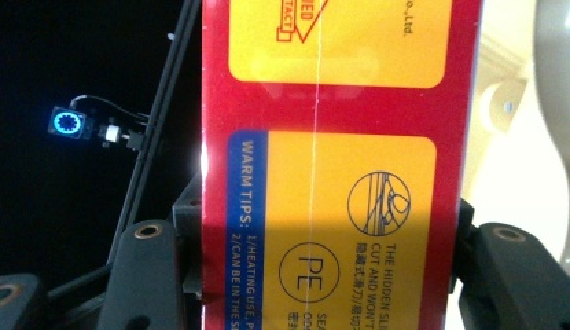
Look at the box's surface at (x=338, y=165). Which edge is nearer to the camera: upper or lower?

upper

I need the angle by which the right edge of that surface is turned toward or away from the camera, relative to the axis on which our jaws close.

2 degrees toward

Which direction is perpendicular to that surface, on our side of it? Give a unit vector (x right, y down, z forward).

[-0.01, 0.16, -0.99]

